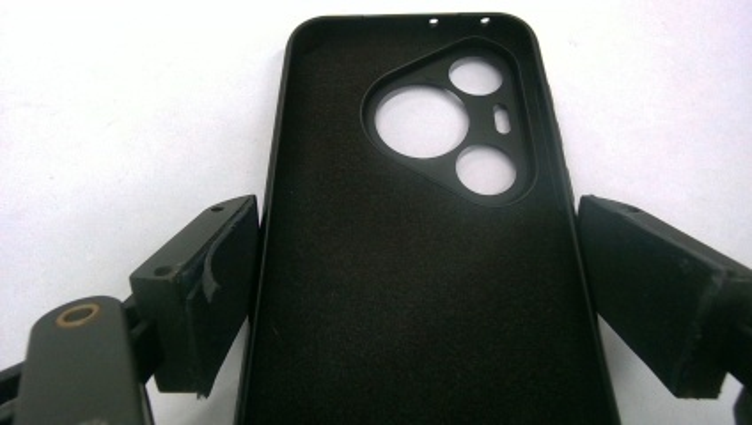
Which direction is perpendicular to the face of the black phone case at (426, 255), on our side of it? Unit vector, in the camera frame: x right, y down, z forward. x=-0.01, y=-0.42, z=-0.91
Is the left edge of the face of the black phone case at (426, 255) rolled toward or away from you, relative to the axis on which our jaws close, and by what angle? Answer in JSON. {"direction": "away", "degrees": 1}
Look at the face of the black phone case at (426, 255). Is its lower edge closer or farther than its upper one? Closer
